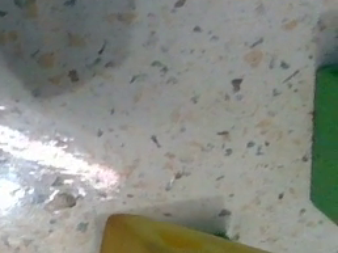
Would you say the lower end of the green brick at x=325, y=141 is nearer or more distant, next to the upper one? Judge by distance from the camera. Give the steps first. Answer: Ends: lower x=324, y=219; upper x=327, y=65
Axis, upper to lower (right, down, forward): (0.05, 0.85, 0.53)
Result: more distant
